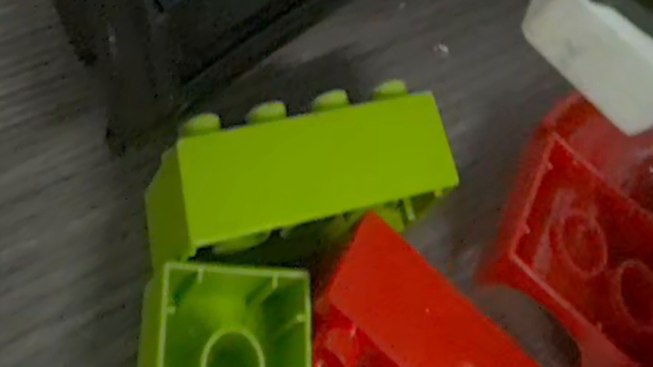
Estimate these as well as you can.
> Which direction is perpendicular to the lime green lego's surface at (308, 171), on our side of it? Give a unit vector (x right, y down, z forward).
[0.34, -0.28, -0.90]
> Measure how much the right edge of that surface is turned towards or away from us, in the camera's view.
20° away from us.
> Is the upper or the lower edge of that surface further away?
The upper edge.
